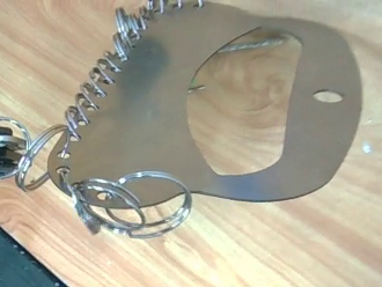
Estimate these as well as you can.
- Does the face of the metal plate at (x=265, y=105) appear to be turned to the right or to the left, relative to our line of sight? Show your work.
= Normal (right, down, forward): [-0.46, 0.14, -0.88]
Result: to the left
